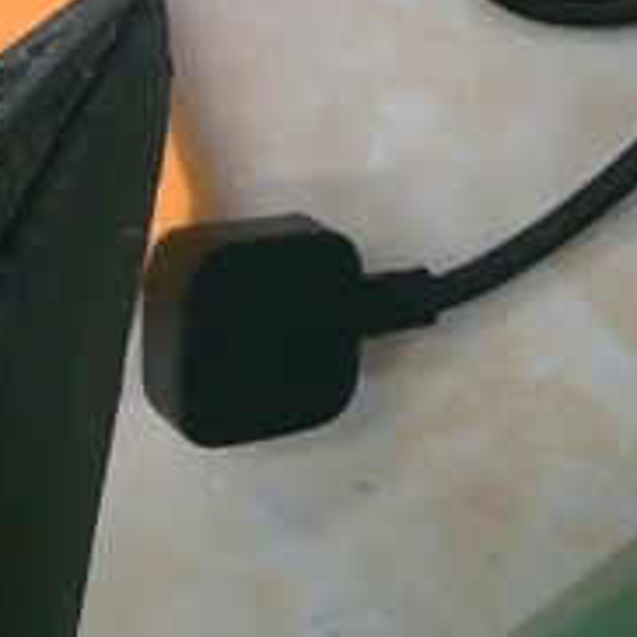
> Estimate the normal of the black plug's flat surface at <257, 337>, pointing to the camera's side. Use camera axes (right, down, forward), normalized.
[0.38, 0.22, -0.90]
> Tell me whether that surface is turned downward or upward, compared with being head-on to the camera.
downward
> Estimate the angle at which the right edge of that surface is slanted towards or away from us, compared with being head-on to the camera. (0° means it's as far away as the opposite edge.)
away from us by 21°
